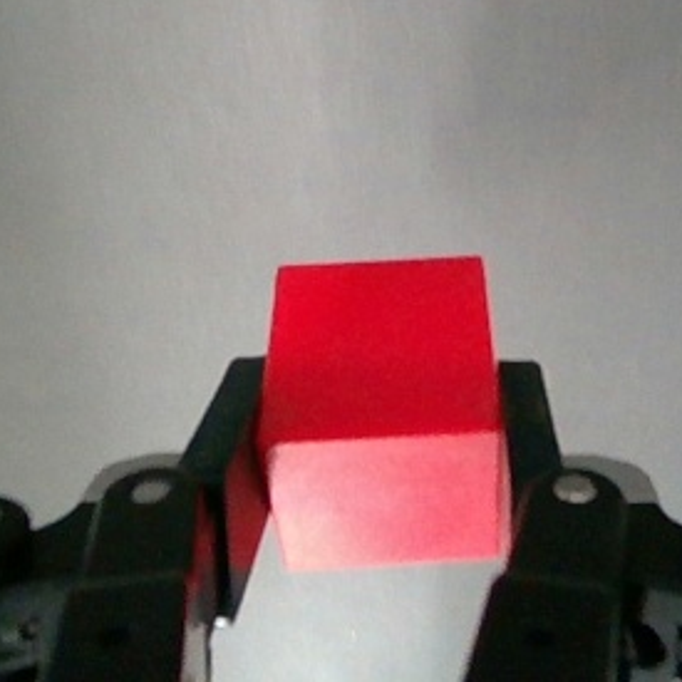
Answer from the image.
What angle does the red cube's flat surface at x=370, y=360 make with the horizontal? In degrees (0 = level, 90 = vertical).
88°
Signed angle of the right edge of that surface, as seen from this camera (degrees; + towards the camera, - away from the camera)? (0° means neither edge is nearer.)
5
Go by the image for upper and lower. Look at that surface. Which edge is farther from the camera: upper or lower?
upper
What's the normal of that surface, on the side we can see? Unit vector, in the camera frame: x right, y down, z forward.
x=-0.09, y=-0.65, z=-0.76
